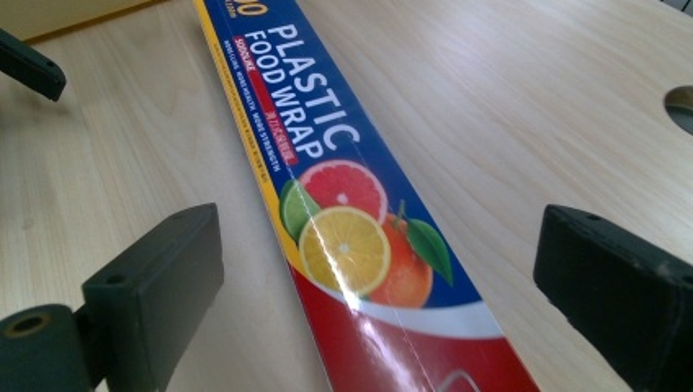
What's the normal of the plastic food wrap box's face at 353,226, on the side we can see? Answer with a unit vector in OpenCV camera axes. [-0.04, -0.52, -0.85]
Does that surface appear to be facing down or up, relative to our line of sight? up
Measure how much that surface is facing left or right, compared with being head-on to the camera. 1° left
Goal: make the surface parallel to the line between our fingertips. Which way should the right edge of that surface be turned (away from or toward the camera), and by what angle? turn it 3° away from the camera
